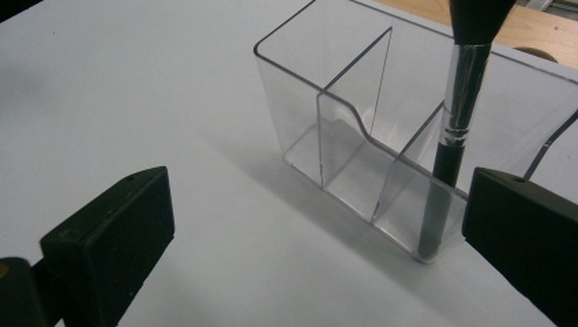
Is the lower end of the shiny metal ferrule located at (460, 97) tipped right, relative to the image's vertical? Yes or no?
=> No
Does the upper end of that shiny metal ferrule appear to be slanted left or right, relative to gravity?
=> Left
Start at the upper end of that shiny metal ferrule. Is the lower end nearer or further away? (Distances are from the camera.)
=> Further away
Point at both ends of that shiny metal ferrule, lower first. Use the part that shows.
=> (450, 146) and (471, 44)
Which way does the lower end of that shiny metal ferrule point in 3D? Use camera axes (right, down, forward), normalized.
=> [0.07, 0.88, 0.47]
